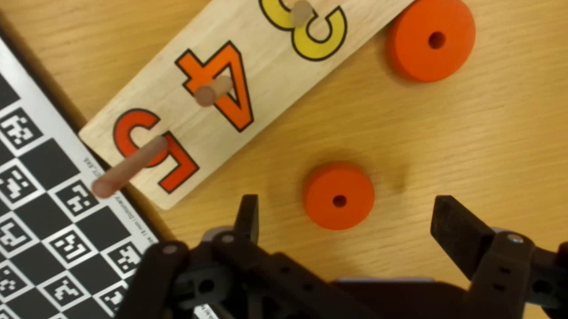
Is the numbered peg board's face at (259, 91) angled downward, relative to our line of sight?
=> Yes.
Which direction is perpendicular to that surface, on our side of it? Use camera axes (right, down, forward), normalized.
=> (0.04, 0.34, -0.94)
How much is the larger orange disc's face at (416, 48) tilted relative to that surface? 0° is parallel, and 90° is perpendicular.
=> 0 degrees.
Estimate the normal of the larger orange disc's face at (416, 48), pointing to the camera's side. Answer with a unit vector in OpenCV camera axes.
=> (0.04, 0.35, -0.94)
